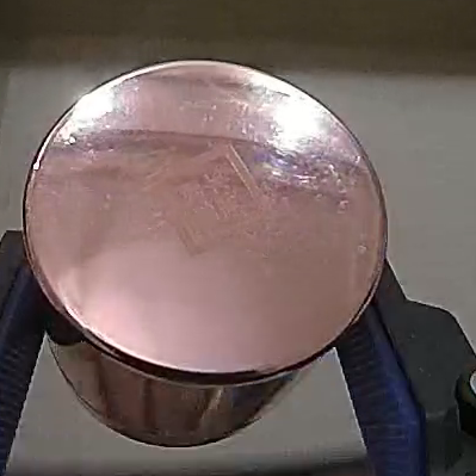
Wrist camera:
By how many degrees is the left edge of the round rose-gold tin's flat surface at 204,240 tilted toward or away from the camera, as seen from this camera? toward by 7 degrees
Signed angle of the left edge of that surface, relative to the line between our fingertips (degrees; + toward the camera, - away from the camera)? 4
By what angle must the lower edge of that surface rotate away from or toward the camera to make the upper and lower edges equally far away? turn it away from the camera by 21 degrees
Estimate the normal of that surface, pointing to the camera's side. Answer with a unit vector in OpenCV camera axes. x=0.15, y=-0.35, z=-0.92
